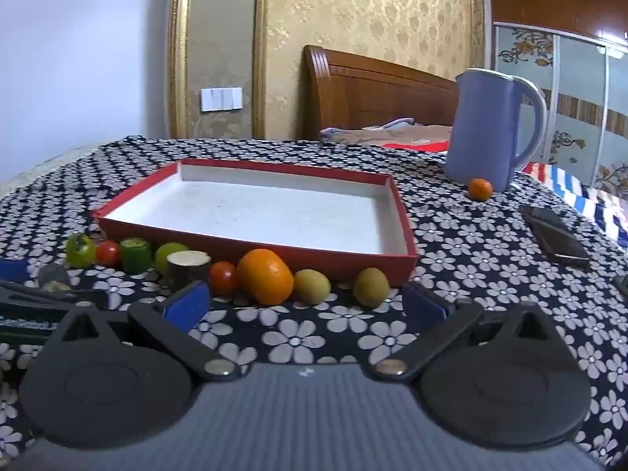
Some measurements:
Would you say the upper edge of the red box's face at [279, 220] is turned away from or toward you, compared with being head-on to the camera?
away
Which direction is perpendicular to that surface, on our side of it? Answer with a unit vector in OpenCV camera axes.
(0.05, -0.84, -0.54)
